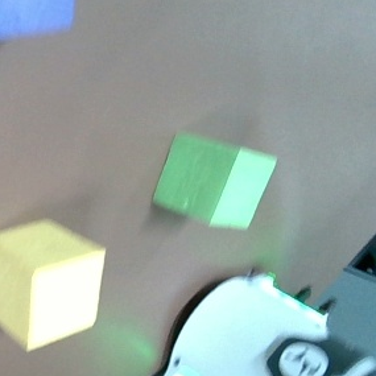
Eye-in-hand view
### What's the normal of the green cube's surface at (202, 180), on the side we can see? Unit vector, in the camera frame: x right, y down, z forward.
x=-0.51, y=-0.12, z=-0.85

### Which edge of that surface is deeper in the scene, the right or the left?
the left edge

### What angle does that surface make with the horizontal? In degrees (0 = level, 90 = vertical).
88 degrees

